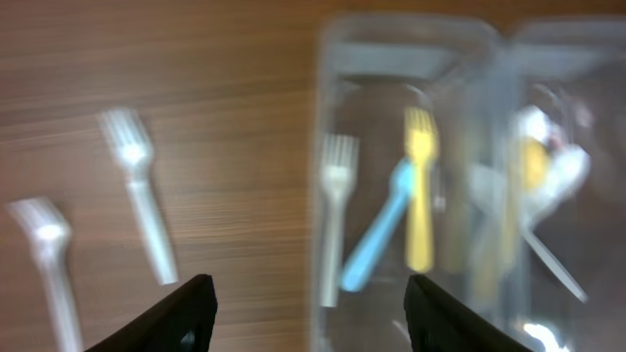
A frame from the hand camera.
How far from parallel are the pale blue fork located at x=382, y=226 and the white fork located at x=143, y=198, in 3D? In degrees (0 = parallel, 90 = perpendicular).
45°
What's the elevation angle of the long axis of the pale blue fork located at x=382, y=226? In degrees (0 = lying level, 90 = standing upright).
0°
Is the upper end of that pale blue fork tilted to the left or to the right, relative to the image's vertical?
Right
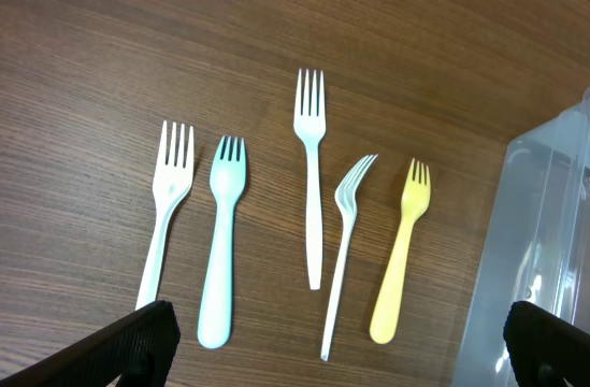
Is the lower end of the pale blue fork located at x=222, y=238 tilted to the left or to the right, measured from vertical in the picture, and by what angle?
Left by 5°
